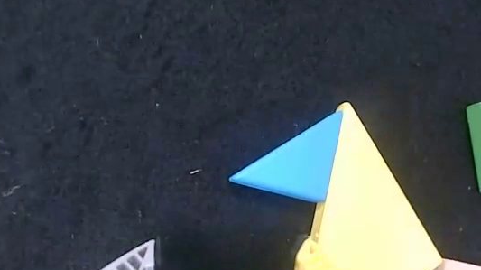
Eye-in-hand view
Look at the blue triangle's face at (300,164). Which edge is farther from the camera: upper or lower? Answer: Upper.
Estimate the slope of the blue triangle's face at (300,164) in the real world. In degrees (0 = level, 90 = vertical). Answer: 2 degrees.
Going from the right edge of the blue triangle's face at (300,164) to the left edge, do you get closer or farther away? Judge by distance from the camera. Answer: Closer.
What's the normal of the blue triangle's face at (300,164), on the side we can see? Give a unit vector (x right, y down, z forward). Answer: (0.27, -0.21, -0.94)
